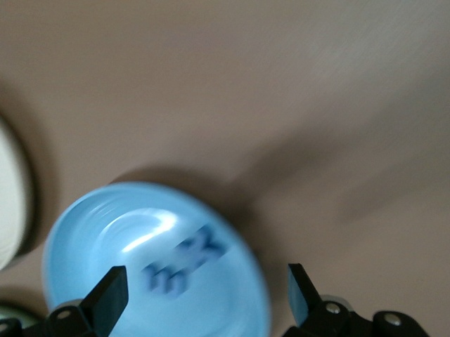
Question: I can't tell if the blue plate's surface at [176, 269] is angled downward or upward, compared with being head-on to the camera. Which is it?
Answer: Downward

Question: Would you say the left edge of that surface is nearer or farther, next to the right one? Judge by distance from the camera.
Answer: Farther

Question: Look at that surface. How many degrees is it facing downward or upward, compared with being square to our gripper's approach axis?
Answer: Downward by 7°

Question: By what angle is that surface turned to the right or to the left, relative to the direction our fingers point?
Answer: To the left by 15°

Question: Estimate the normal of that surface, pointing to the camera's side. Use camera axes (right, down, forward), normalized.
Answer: [-0.25, 0.22, -0.94]

